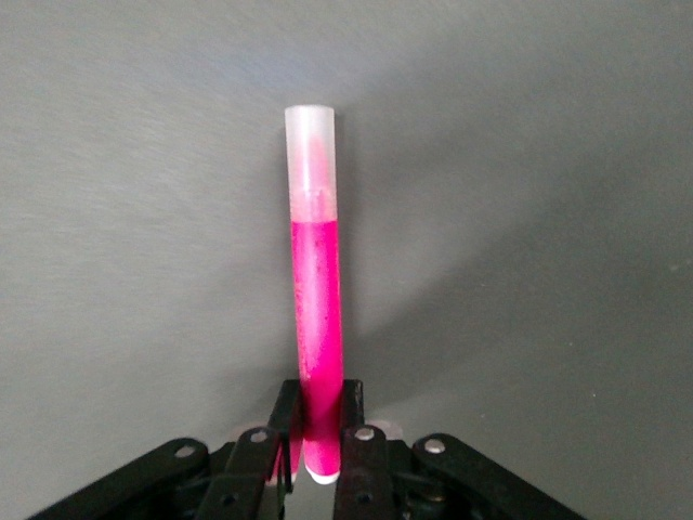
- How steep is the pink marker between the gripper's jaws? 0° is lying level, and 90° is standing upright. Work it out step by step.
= Ends: upper 310,106; lower 323,483
Axis, lower to upper (right, down, forward): (-0.02, -0.98, -0.19)
Up: (0.05, 0.24, -0.97)
Result: 3°.
